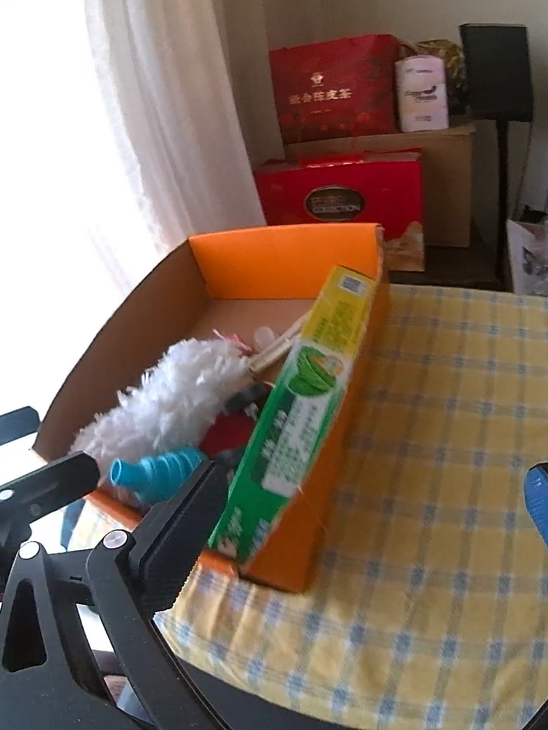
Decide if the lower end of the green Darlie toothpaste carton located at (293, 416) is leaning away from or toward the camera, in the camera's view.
toward the camera

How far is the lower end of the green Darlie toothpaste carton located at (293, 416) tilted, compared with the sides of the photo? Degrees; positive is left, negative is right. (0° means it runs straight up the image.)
24

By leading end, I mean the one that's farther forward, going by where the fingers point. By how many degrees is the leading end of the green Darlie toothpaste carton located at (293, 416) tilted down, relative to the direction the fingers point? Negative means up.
-39

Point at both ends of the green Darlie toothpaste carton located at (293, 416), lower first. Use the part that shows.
(233, 559) and (361, 274)

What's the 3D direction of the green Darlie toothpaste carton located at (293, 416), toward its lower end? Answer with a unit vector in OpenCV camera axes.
[-0.43, 0.78, -0.46]

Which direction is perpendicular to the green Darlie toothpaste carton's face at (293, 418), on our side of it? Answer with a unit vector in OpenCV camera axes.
[0.06, -0.48, -0.88]

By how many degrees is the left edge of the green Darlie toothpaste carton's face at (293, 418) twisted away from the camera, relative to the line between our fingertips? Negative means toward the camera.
-18

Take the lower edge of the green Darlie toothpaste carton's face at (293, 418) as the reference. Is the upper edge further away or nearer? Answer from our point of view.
further away

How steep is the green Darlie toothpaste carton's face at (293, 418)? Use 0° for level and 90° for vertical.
26 degrees

